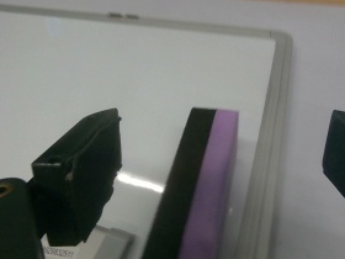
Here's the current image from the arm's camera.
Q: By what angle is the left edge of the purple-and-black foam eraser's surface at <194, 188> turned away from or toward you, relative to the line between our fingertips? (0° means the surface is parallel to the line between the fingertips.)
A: Away by 4 deg
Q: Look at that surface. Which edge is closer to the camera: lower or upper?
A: Lower
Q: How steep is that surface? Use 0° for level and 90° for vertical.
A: 1 deg
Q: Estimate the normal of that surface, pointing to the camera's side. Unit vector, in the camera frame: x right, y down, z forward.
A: (-0.13, -0.65, -0.75)
